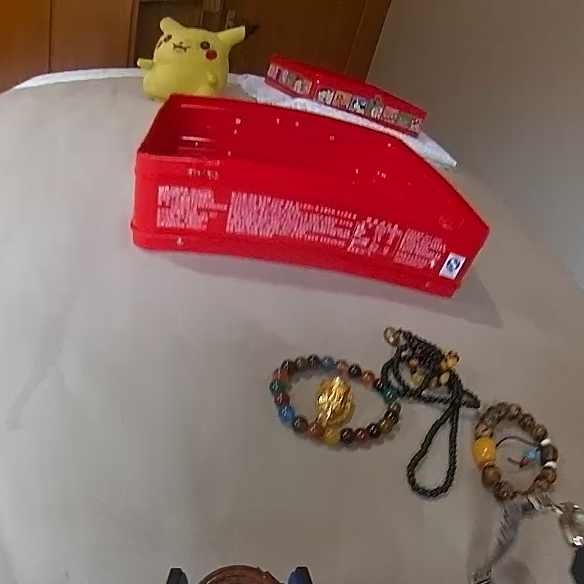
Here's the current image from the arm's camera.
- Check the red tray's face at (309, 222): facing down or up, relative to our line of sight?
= Down
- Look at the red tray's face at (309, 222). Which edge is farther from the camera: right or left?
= The right edge
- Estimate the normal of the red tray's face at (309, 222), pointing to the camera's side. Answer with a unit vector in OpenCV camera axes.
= [0.13, 0.59, -0.80]
